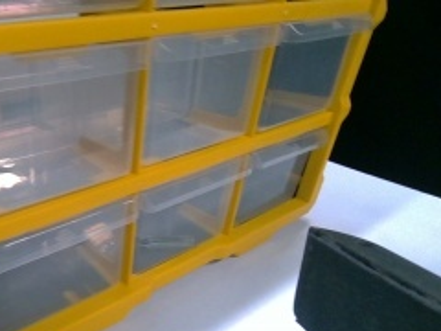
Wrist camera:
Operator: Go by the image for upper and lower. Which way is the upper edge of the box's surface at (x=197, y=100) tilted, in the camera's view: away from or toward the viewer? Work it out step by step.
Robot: Normal (right, down, forward): x=0.78, y=0.36, z=-0.52
Result: toward
